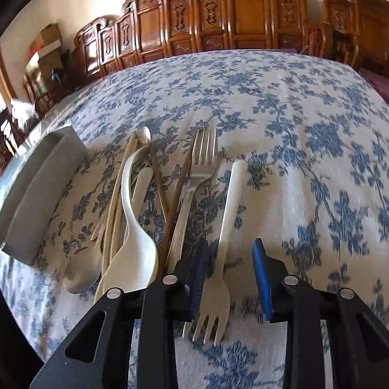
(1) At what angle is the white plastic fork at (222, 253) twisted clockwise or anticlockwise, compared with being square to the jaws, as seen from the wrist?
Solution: 13° clockwise
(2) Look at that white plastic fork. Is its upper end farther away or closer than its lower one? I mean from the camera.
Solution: Farther away
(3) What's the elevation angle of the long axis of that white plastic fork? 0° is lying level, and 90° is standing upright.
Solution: 3°
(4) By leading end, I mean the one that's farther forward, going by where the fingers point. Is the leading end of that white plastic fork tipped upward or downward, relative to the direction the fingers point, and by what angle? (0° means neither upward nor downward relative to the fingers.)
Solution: 46° up
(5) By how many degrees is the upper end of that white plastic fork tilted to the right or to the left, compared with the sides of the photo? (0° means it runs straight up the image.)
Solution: 10° right
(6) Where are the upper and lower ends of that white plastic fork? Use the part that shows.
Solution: (239, 160) and (206, 344)
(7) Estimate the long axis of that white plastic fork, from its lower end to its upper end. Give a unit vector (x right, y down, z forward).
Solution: (0.25, -0.85, 0.47)
